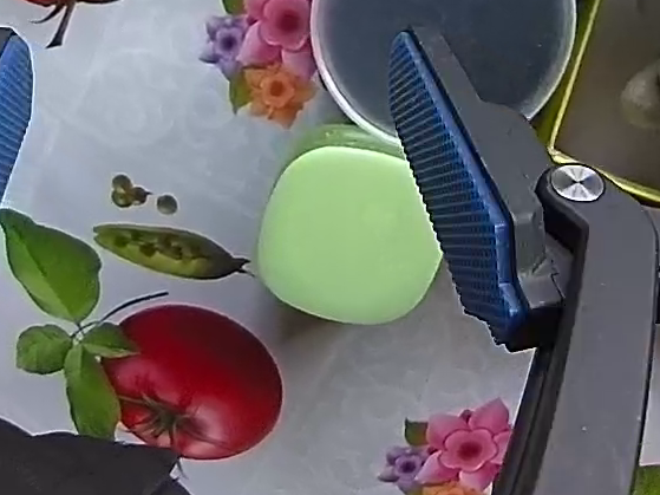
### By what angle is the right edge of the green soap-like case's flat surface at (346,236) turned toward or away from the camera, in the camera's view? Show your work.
Normal (right, down, forward): x=-0.10, y=0.22, z=-0.97
Result: 5 degrees toward

